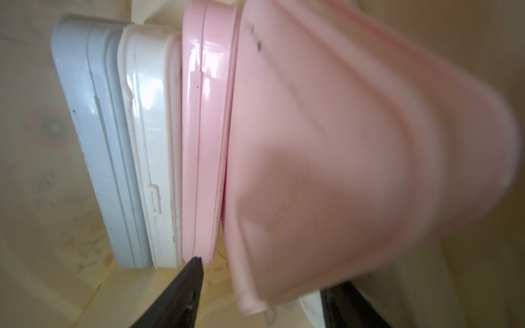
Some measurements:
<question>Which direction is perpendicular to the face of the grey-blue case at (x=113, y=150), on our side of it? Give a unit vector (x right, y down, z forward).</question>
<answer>[0.07, 0.48, -0.87]</answer>
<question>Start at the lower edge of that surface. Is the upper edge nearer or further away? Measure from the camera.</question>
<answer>nearer</answer>
